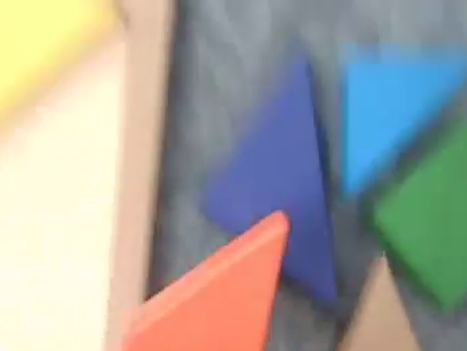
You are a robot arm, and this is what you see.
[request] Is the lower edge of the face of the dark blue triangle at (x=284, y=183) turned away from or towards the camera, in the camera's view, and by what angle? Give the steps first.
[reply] Normal (right, down, forward): (0.09, -0.08, -0.99)
Result: towards the camera by 4°
